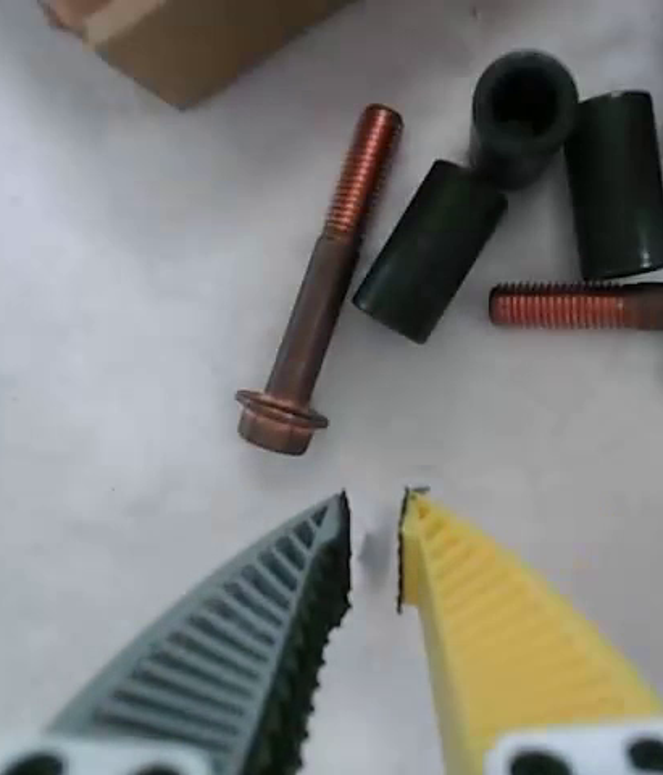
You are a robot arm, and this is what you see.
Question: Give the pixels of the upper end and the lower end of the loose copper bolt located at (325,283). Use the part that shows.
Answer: (388,107) and (265,449)

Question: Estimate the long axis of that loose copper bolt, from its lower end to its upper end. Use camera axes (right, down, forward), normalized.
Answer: [0.34, -0.94, -0.01]

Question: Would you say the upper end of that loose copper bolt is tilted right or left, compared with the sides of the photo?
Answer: Right

